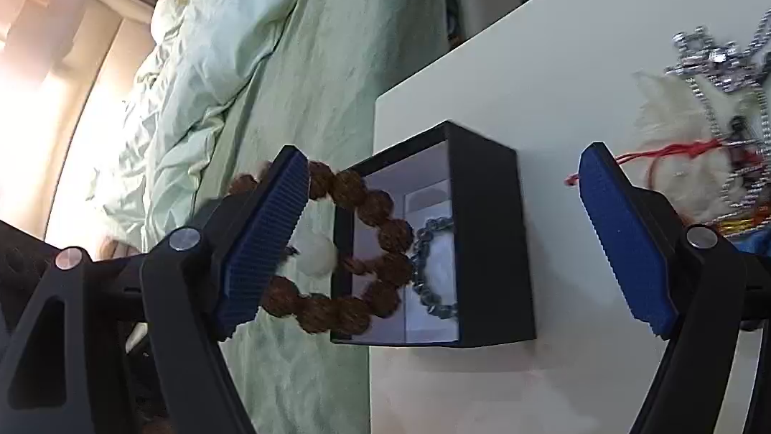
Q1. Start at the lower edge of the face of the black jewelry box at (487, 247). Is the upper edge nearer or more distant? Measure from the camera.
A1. More distant.

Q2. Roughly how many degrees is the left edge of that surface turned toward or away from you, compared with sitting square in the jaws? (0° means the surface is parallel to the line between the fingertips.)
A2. 43° toward.

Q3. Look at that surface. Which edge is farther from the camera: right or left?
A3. Right.

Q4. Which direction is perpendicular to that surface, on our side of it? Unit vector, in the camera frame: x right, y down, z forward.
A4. [0.60, -0.18, -0.78]

